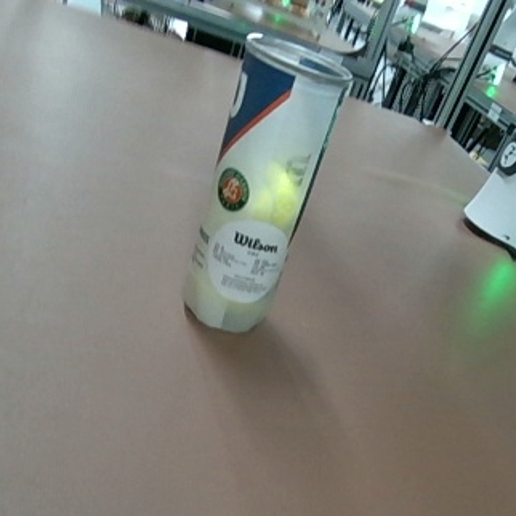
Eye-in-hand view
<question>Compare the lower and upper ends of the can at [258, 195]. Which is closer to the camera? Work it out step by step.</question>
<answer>Ends: upper [301, 46]; lower [219, 329]
Axis, lower to upper (right, down, forward): x=0.27, y=-0.86, z=-0.43
Result: upper</answer>
